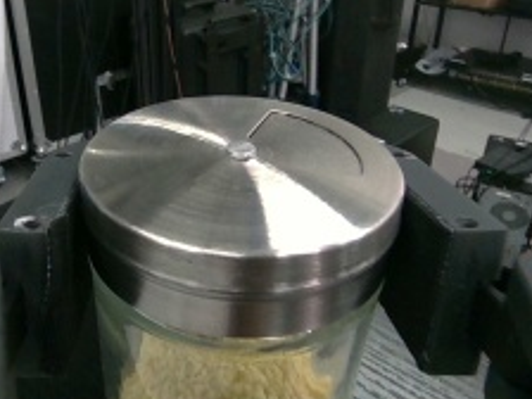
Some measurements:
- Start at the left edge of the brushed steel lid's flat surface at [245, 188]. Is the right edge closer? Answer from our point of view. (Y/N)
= N
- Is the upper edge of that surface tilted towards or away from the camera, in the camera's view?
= Away from the camera.
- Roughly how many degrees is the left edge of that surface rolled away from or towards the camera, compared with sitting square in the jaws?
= 0 degrees.
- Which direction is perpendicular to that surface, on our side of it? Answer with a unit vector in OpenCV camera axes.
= [0.10, -0.81, -0.58]
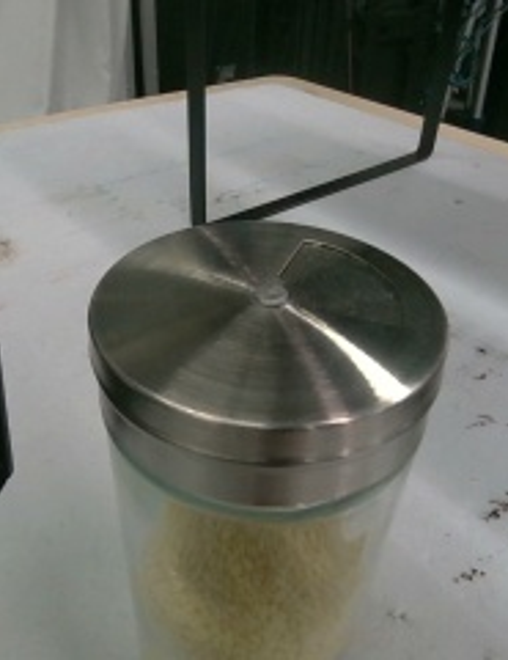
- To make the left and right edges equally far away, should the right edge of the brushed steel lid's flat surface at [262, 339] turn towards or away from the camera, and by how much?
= Turn it 2 degrees towards the camera.
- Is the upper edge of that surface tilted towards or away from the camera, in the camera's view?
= Away from the camera.
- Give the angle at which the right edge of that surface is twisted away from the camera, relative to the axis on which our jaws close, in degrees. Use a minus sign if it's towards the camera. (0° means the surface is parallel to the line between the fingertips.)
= -1
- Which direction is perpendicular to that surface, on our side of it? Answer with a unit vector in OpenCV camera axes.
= [0.02, -0.79, -0.62]
